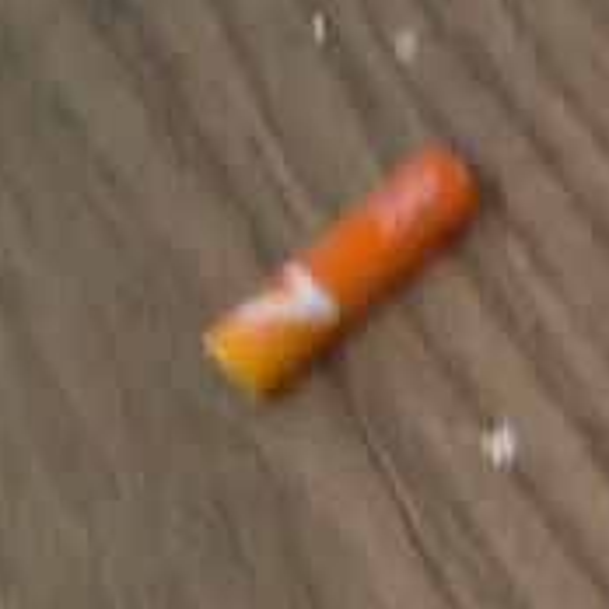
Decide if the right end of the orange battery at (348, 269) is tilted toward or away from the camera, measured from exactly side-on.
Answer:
away
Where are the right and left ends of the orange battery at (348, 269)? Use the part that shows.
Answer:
(465, 169) and (230, 372)
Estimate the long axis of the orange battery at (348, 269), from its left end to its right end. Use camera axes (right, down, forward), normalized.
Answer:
(0.73, -0.67, 0.12)
